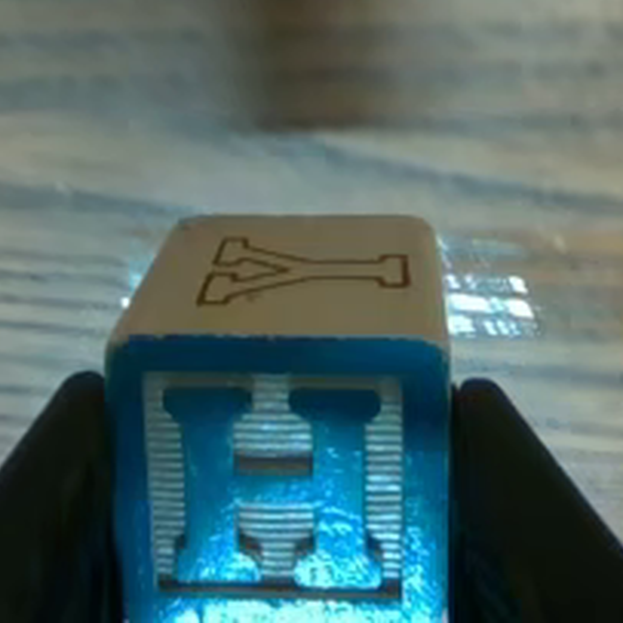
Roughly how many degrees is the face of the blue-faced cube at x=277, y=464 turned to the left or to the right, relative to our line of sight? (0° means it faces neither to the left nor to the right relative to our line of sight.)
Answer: 2° to the left
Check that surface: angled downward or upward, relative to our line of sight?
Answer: downward
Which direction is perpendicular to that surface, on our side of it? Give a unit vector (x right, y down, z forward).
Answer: (0.00, 0.33, -0.94)
